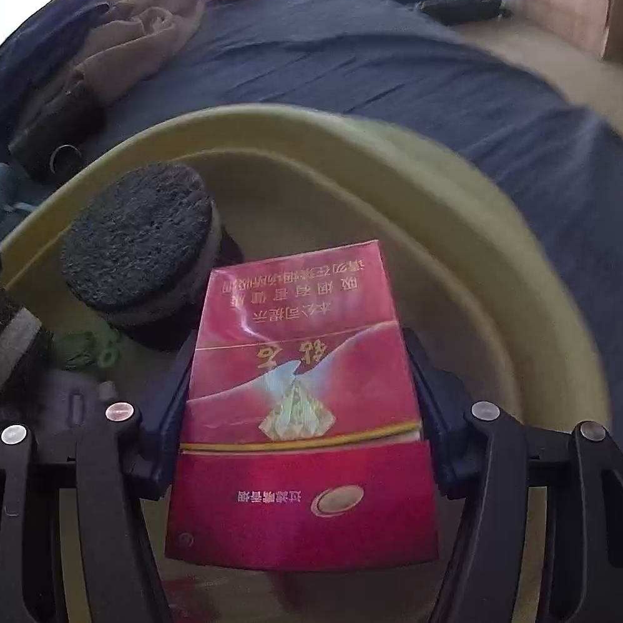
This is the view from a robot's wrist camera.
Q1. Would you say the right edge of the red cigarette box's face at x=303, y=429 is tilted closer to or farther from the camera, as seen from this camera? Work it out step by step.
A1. Normal (right, down, forward): [-0.14, -0.56, -0.81]
Result: closer

